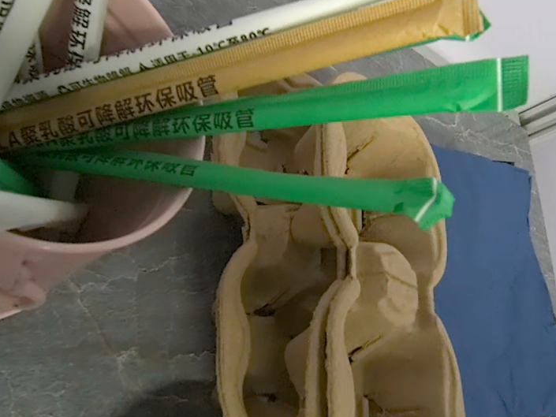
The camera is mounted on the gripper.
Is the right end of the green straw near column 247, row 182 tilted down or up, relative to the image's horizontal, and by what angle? Down by 8 degrees.
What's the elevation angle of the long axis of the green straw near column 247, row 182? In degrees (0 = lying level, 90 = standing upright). 60 degrees.
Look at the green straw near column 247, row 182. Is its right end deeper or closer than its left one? Closer.
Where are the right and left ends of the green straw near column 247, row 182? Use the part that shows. column 452, row 210 and column 16, row 150
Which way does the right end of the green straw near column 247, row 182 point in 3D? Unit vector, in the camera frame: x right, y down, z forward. [0.85, 0.12, -0.51]
